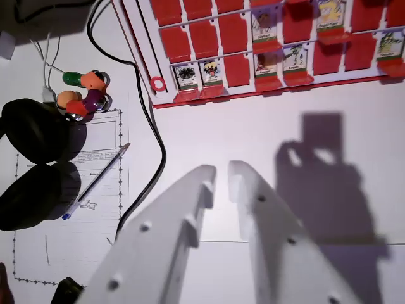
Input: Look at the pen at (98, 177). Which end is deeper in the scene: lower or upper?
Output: Lower
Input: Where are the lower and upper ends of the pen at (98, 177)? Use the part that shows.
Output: (62, 219) and (129, 142)
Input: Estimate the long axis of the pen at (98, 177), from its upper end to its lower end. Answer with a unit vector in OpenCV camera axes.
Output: (-0.67, 0.73, 0.12)
